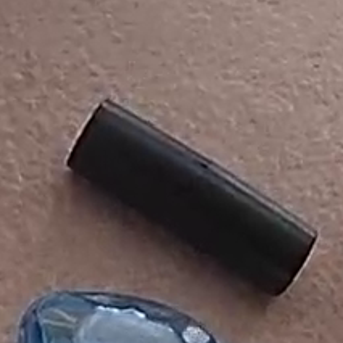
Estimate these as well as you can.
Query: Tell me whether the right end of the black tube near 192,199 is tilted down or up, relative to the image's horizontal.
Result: Down
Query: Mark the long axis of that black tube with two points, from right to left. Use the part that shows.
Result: 300,273 and 81,128
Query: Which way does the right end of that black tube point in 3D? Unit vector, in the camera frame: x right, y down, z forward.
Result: (0.84, 0.54, -0.01)
